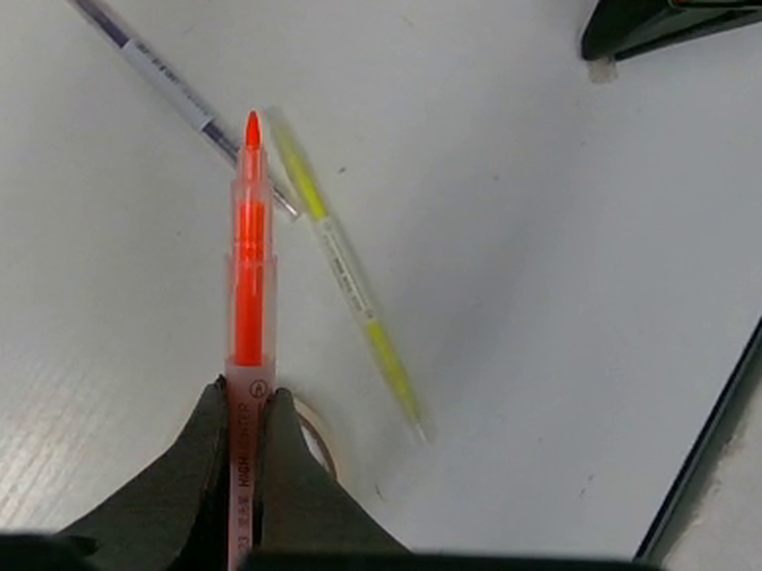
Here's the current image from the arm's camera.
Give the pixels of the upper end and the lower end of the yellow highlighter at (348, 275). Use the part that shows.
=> (269, 109) and (426, 441)
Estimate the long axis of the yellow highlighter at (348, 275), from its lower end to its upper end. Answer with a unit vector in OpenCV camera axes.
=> x=-0.43, y=-0.90, z=0.01
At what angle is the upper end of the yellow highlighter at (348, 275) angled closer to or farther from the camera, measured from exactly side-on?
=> farther from the camera by 2 deg
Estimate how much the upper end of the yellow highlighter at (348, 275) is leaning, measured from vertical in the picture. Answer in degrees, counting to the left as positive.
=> 25
